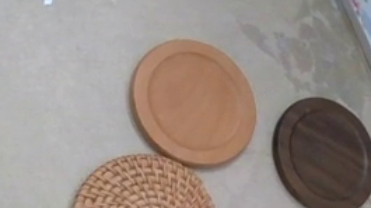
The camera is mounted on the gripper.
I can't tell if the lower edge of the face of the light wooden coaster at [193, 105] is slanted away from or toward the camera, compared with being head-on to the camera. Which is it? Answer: toward the camera
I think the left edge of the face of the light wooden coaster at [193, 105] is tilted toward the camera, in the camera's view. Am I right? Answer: yes
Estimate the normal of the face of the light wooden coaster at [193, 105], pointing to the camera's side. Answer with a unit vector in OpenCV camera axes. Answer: (0.39, -0.37, -0.84)
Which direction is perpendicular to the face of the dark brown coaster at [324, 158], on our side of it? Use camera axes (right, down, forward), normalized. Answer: (0.39, -0.37, -0.84)
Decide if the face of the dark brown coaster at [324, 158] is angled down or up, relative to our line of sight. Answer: up
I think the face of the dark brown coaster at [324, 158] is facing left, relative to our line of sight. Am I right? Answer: no
